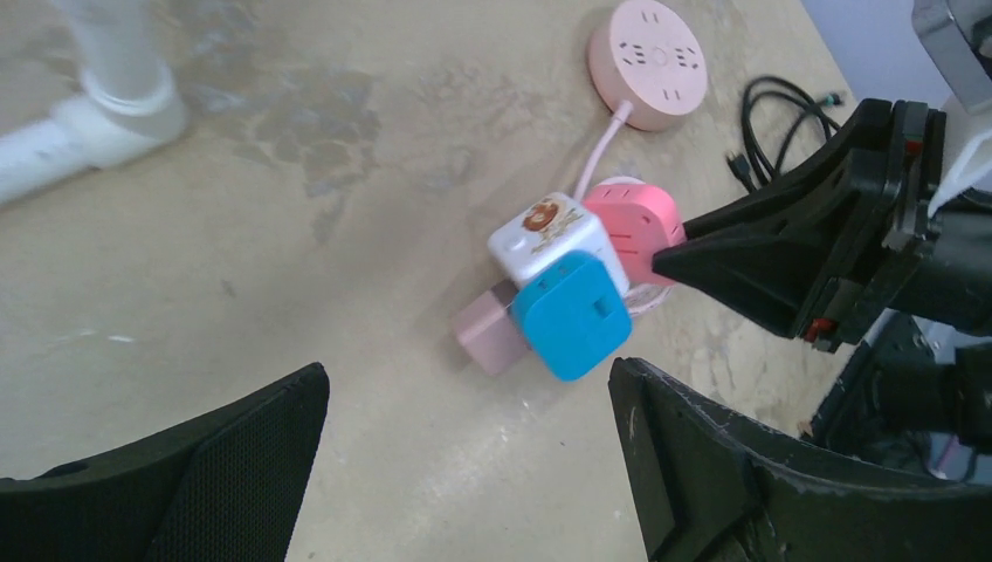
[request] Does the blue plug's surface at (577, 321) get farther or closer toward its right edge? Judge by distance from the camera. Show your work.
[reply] Normal (right, down, forward): (0.34, 0.37, -0.87)
Result: farther
